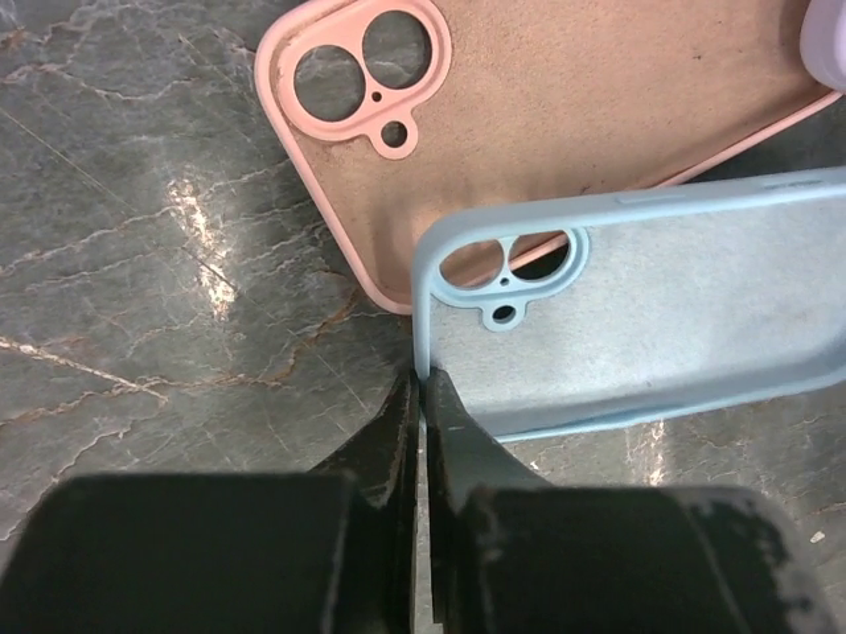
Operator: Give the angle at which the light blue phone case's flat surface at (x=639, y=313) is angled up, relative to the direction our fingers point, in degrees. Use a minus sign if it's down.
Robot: 18
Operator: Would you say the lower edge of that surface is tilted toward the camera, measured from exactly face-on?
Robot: No.
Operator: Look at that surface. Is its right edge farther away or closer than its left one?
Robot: Farther away.
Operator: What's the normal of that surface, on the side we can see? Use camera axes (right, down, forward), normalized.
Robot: (0.17, 0.52, -0.83)
